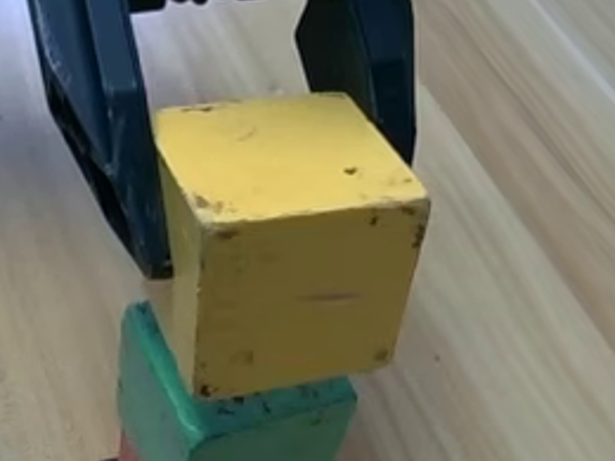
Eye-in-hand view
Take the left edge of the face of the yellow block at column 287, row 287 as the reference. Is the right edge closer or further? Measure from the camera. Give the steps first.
Normal (right, down, forward): (0.32, 0.51, -0.80)
Result: further
